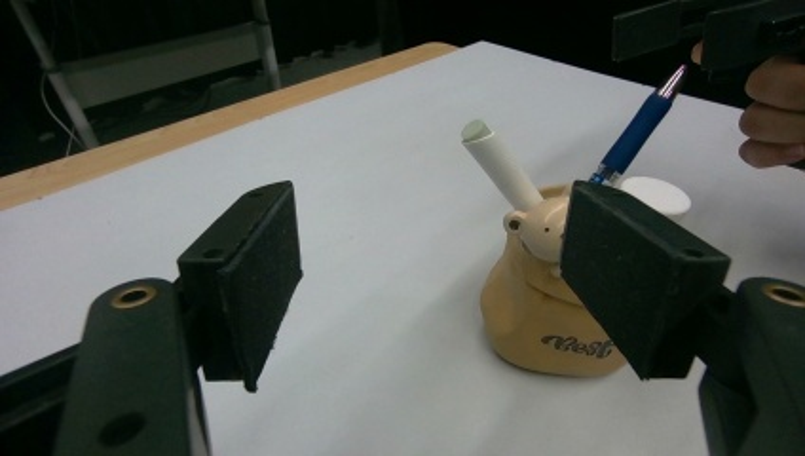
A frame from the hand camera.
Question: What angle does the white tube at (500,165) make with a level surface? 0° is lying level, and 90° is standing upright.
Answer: 51 deg

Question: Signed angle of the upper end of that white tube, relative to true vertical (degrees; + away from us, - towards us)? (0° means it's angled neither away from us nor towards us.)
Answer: -18

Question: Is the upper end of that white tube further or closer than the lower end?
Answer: closer

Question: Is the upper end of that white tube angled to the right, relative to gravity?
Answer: no

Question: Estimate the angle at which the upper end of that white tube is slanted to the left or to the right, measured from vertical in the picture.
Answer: 37 deg left

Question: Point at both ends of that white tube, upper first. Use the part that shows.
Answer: (468,123) and (532,207)

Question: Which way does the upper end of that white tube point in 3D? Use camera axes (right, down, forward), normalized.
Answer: [-0.61, -0.54, -0.58]

